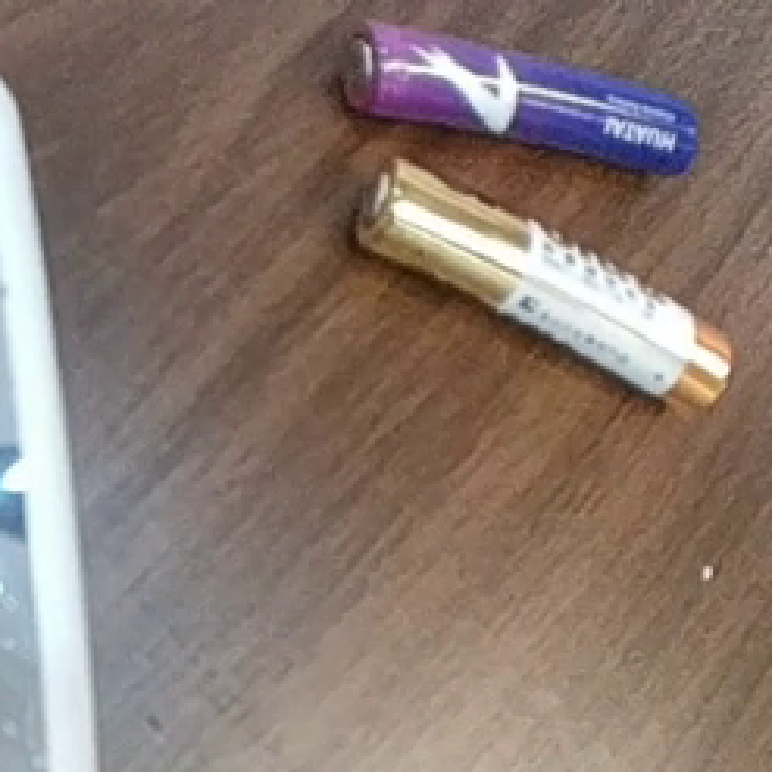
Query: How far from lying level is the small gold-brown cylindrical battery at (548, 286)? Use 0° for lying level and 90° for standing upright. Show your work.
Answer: Ends: left (366, 196); right (723, 391)
Axis, right to left (right, down, forward): x=-0.88, y=-0.37, z=-0.29
Up: x=0.43, y=-0.30, z=-0.85
Result: 1°
